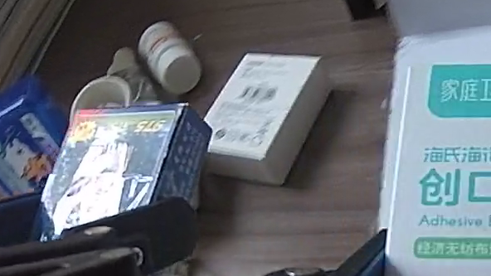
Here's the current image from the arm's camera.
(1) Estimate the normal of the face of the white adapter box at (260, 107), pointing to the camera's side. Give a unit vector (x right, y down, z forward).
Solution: x=-0.39, y=-0.67, z=-0.64
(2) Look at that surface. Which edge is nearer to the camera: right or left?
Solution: right
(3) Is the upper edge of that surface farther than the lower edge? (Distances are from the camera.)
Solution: yes
